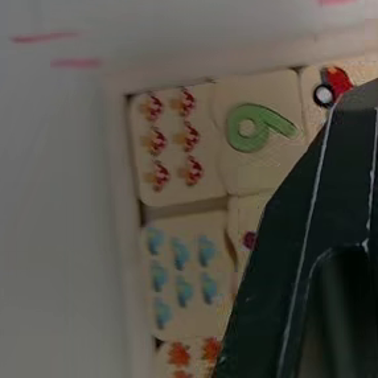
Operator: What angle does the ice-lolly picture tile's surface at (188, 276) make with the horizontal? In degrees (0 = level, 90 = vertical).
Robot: 2°
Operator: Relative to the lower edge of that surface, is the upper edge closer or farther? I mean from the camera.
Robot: closer
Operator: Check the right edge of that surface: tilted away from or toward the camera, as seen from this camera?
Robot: toward the camera
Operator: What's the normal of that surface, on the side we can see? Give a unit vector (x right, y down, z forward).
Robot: x=-0.42, y=0.14, z=-0.90
